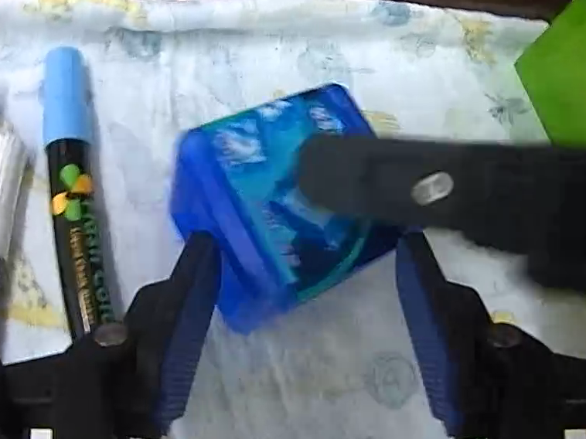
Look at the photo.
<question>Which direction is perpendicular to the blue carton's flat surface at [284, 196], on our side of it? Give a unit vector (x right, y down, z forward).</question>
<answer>(0.23, -0.31, -0.92)</answer>
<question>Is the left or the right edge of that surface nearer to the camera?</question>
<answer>Left.</answer>
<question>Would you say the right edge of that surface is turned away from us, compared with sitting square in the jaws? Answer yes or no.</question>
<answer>Yes.</answer>
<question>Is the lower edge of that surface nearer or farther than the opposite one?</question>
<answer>Nearer.</answer>
